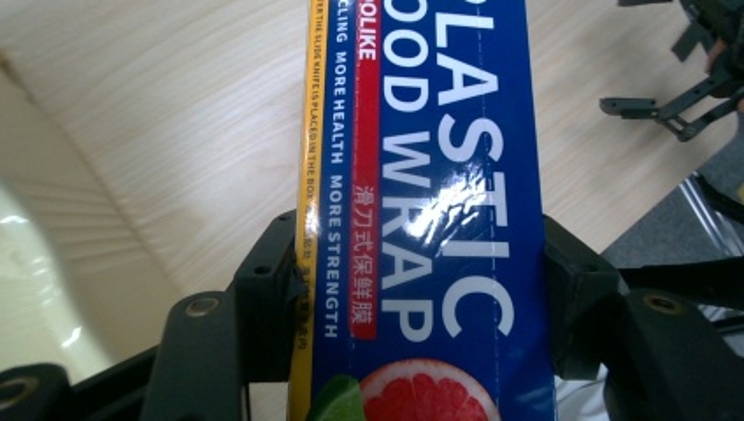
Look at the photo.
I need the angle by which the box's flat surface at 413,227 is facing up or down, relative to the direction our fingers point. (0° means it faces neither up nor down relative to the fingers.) 32 deg up
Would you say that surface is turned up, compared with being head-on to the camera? yes
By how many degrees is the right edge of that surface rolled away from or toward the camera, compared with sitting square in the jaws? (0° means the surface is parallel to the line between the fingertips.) 3 deg away from the camera
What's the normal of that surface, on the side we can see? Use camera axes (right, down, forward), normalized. x=0.05, y=-0.25, z=-0.97
